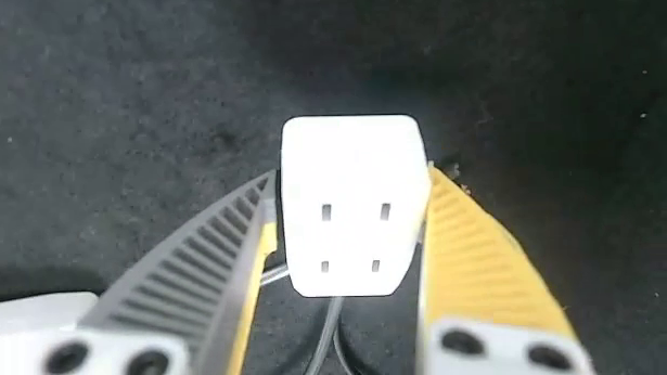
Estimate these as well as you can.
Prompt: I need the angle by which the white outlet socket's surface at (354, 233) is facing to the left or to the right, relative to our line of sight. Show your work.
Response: Normal (right, down, forward): (0.02, 0.75, -0.66)
Result: To the right by 5 degrees.

